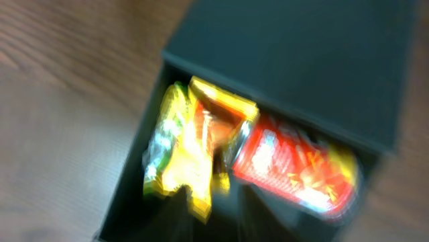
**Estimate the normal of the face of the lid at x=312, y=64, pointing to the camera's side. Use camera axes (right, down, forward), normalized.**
[0.09, -0.30, -0.95]

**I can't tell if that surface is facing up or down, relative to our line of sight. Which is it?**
Up

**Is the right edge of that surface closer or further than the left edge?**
Further

